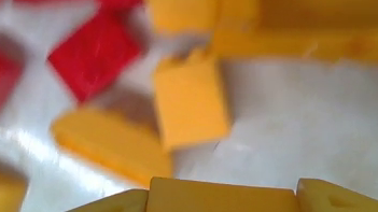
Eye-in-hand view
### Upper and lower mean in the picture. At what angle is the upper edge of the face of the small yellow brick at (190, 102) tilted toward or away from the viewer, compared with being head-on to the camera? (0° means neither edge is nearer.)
7° toward

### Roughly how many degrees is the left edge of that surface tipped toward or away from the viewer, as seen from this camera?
8° away

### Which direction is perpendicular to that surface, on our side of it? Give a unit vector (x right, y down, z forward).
x=-0.14, y=0.12, z=-0.98

